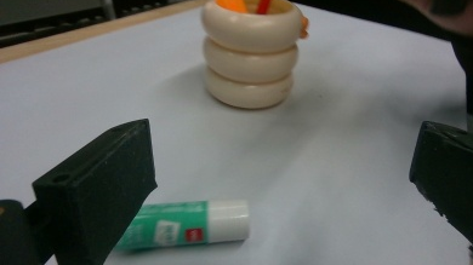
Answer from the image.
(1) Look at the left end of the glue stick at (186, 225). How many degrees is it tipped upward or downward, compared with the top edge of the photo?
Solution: down by 7°
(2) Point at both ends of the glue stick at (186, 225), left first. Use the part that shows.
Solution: (116, 233) and (248, 217)
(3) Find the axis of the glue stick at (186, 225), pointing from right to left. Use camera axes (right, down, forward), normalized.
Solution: (-0.99, 0.06, -0.10)
